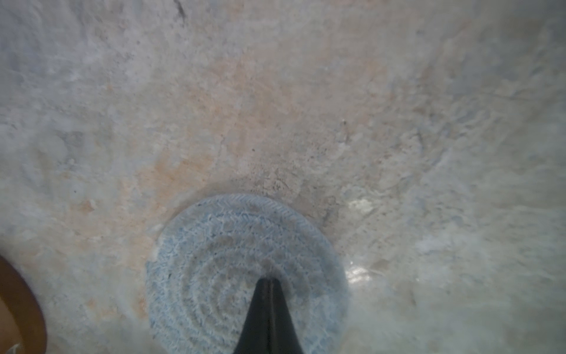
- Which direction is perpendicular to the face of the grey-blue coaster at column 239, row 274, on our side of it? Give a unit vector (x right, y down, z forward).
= [-0.05, 0.20, -0.98]
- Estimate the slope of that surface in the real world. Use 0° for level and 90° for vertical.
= 0 degrees.
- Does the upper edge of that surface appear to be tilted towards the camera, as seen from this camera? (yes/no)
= Yes.
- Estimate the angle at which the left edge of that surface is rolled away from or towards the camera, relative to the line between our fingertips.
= Away by 6 degrees.
